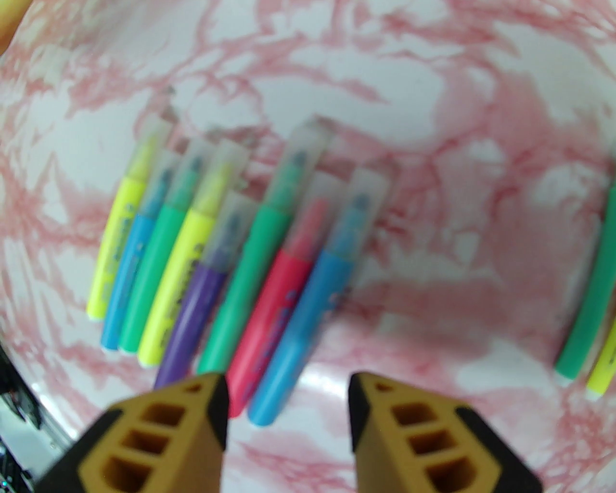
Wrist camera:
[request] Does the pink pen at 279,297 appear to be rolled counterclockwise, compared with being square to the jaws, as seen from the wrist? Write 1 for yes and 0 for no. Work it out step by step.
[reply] Ends: upper 332,175; lower 225,414
Axis, lower to upper (right, down, forward): (0.40, -0.91, -0.12)
Fingers: (-0.05, -0.50, 0.87)
Result: 0
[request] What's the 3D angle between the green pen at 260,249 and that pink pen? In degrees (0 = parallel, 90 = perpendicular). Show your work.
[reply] Ends: upper 314,121; lower 209,377
Axis, lower to upper (right, down, forward): (0.39, -0.92, -0.09)
Other ends: upper 332,175; lower 225,414
Other axis, lower to upper: (0.40, -0.91, -0.12)
Result: 2°
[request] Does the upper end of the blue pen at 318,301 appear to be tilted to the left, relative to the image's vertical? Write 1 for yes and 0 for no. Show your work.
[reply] Ends: upper 375,172; lower 254,424
Result: 0
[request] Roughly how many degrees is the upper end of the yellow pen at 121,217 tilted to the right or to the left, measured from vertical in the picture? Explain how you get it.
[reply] Ends: upper 162,117; lower 94,320
Result: right by 19°
